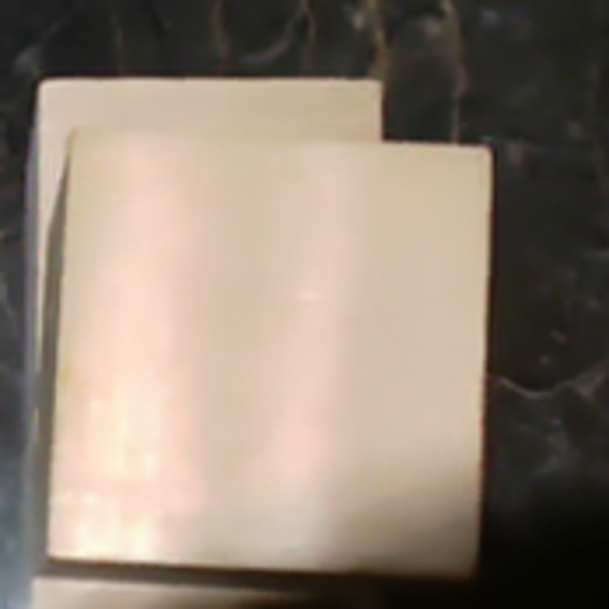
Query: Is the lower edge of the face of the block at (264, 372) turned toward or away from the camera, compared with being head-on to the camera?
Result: toward the camera
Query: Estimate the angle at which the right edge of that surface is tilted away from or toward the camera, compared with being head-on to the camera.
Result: away from the camera by 11 degrees
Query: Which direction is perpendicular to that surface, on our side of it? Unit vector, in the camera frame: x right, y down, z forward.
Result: [0.21, -0.22, -0.95]
